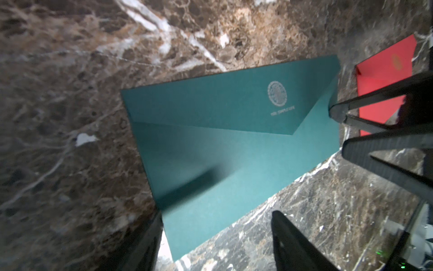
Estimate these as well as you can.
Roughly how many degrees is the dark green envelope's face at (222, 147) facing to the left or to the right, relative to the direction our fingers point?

Right by 28 degrees.

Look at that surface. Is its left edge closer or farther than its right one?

Closer.

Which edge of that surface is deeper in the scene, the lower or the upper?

Lower.

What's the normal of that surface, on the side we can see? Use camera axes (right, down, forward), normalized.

(0.47, 0.13, -0.87)

